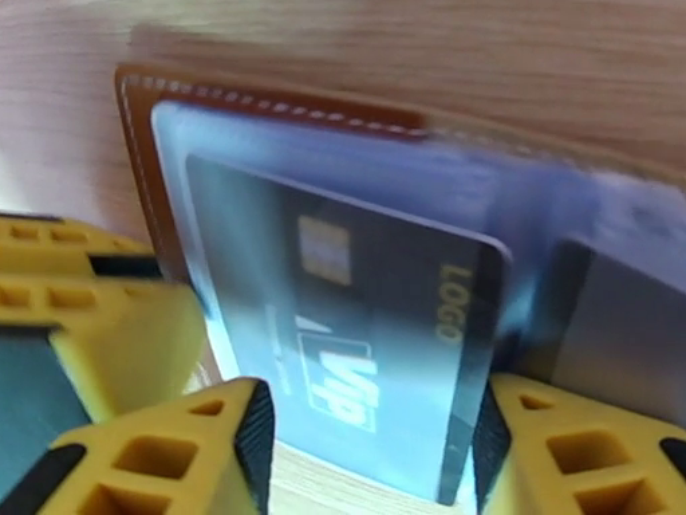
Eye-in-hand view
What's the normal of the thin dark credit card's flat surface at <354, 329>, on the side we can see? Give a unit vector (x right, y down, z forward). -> x=-0.48, y=0.56, z=-0.67
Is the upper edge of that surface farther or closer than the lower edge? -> closer
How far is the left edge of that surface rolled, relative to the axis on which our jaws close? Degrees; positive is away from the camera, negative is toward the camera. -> 27
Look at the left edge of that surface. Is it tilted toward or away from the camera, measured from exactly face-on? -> away
